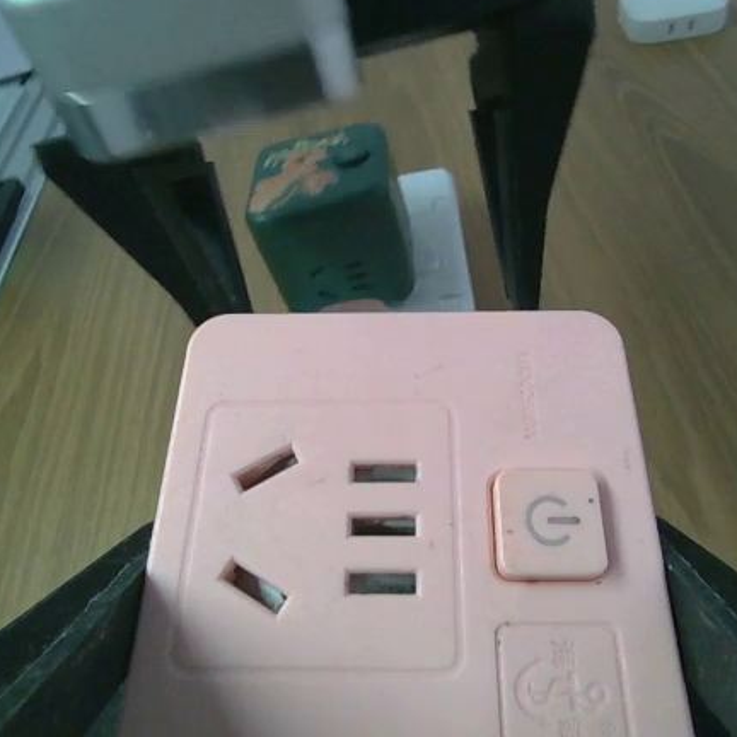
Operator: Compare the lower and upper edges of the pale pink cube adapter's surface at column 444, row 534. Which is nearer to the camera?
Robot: lower
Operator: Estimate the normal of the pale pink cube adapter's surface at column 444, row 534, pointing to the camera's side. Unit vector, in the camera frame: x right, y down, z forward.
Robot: x=-0.05, y=-0.44, z=-0.90
